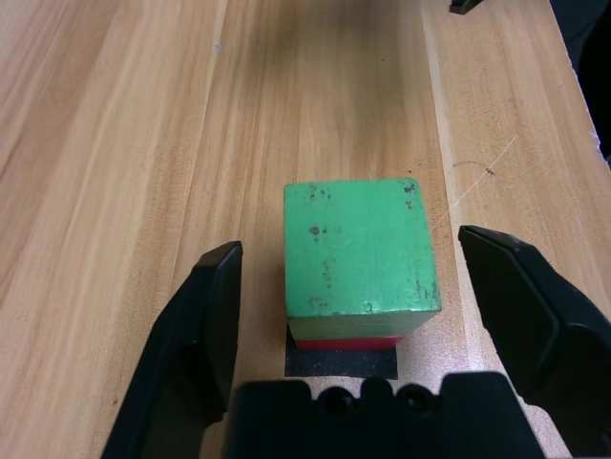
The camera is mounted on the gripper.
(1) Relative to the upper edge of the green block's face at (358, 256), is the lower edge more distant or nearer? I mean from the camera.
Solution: nearer
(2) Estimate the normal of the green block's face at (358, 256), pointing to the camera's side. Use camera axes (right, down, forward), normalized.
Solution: x=-0.02, y=-0.40, z=-0.92
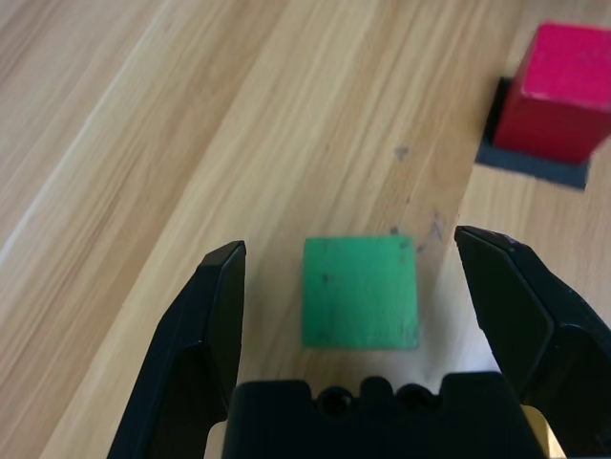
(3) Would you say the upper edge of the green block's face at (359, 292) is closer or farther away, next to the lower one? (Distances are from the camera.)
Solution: farther away
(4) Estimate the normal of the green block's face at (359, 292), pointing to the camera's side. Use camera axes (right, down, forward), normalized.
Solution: x=-0.17, y=-0.32, z=-0.93
